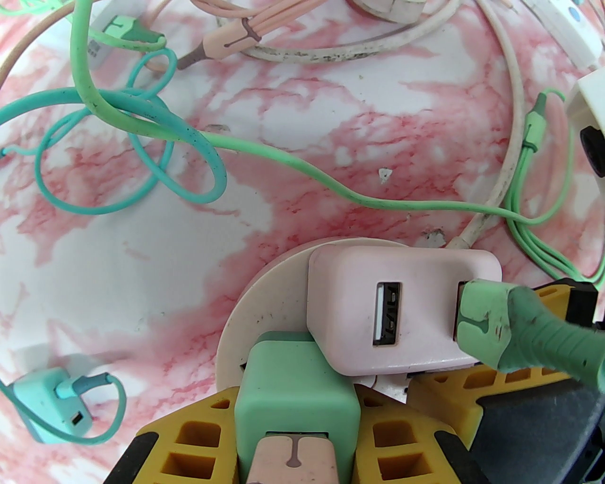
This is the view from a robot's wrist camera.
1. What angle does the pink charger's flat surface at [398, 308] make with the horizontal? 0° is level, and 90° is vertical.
4°.
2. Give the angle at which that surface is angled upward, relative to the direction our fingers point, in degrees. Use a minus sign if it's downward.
28
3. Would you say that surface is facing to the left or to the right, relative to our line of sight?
To the right.
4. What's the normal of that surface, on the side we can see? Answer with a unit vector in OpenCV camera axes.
x=0.09, y=-0.03, z=-1.00
